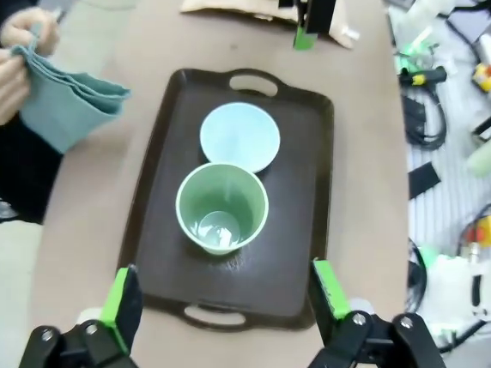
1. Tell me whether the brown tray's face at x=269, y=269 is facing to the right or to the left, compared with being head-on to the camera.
To the right.
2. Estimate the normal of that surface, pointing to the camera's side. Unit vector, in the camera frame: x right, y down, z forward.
x=0.11, y=-0.33, z=-0.94
